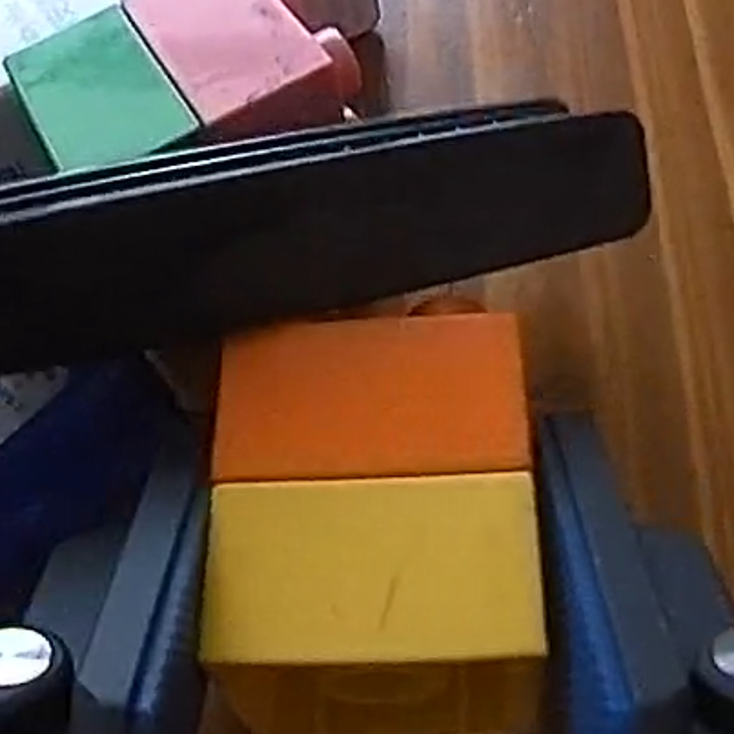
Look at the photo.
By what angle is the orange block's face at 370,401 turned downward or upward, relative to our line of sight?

30 deg up

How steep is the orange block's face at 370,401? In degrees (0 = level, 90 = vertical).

2 deg

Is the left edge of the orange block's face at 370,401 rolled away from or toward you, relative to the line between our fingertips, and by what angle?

5 deg away

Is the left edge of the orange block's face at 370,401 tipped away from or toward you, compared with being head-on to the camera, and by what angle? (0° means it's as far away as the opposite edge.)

6 deg away

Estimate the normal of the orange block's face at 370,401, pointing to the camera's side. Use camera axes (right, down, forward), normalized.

x=-0.09, y=-0.52, z=-0.85

